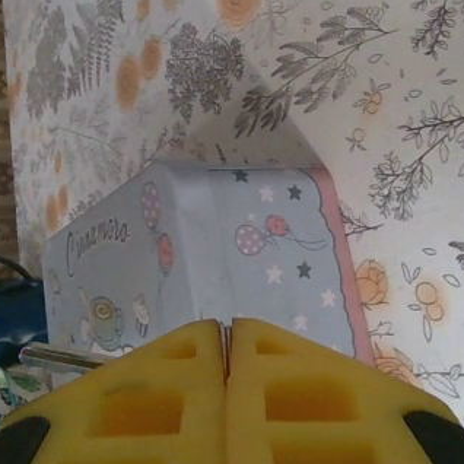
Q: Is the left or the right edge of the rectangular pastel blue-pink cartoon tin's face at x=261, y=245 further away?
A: the right edge
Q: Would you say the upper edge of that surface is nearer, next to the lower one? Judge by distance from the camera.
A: no
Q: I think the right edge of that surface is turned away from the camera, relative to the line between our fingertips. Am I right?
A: yes
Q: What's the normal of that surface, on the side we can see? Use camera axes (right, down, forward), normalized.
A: [0.56, -0.21, -0.80]
